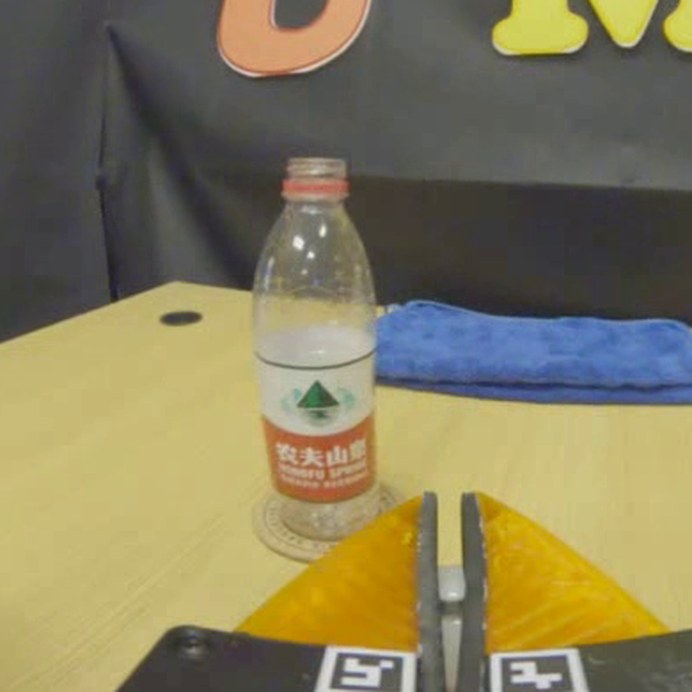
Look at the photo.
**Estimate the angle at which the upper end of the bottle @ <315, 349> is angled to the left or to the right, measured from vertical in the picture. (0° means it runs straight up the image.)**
to the left by 2°

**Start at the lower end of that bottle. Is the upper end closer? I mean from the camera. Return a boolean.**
true

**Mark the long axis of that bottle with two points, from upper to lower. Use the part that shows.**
<316, 158> and <329, 540>

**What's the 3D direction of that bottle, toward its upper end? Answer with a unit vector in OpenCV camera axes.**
[-0.01, -0.96, -0.26]

